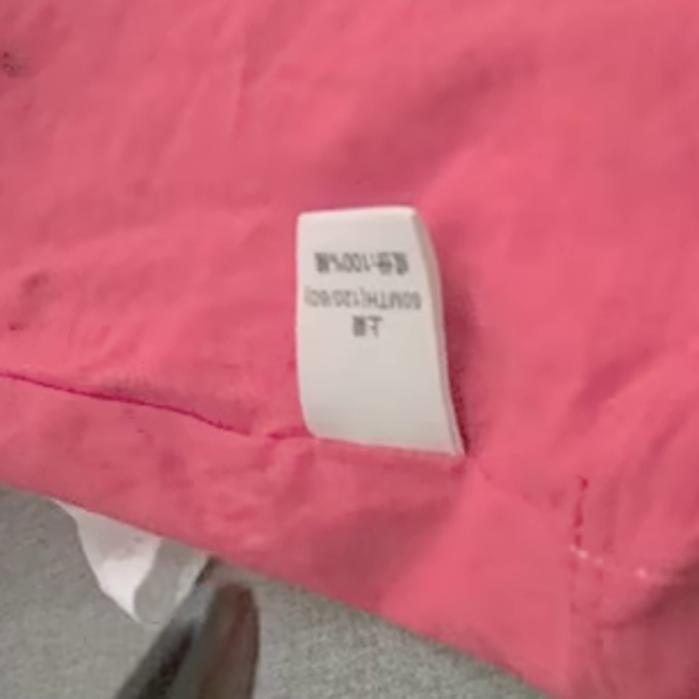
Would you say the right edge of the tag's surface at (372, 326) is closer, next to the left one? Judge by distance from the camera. yes
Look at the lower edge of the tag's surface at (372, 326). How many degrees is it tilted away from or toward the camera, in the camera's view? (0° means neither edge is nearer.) 5 degrees away from the camera
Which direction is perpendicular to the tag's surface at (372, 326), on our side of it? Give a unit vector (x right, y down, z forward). x=-0.62, y=0.08, z=-0.78
